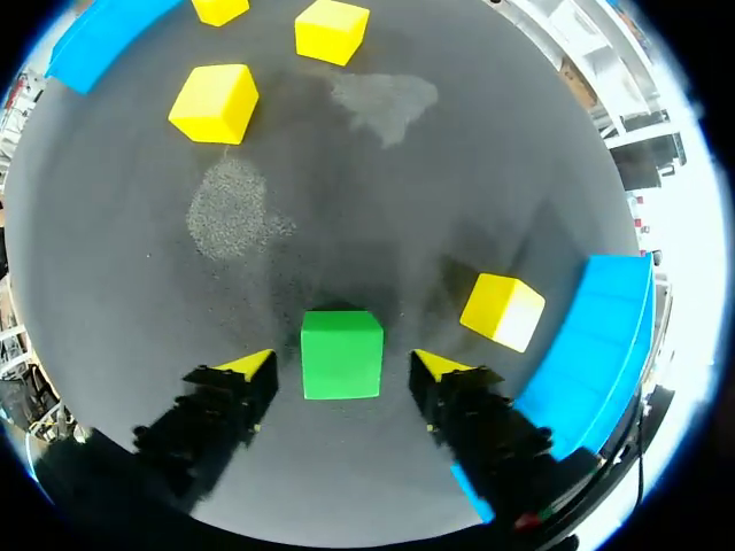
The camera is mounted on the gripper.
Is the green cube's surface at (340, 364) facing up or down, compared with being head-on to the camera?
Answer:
Down.
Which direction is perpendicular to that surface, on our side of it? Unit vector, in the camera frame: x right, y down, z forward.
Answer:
(0.15, 0.11, -0.98)
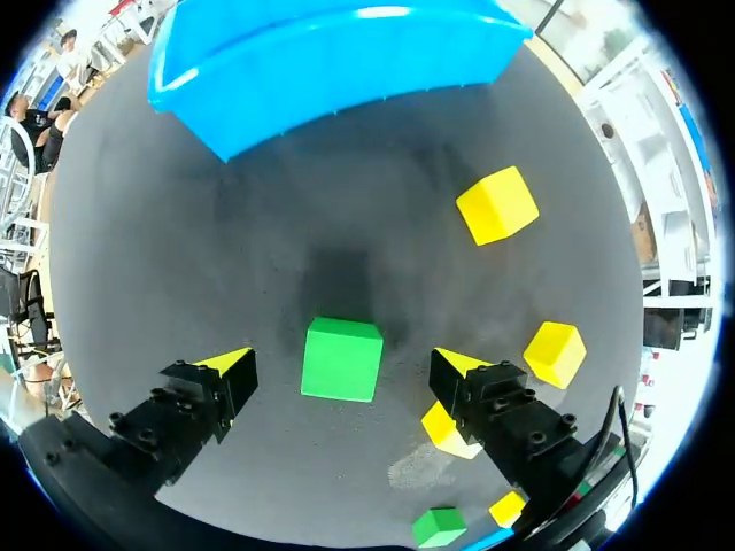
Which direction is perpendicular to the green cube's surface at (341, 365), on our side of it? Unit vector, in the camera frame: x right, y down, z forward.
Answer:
(0.07, 0.02, -1.00)
